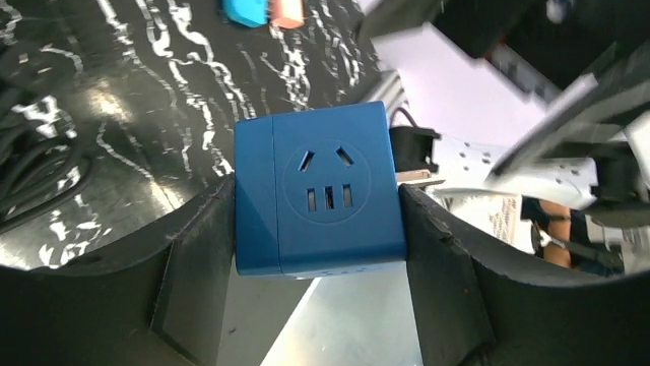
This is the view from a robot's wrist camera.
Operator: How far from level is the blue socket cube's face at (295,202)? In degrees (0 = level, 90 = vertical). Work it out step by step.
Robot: Normal (right, down, forward): [-0.11, -0.26, -0.96]
Up: [0.81, -0.06, -0.58]
Result: 61°
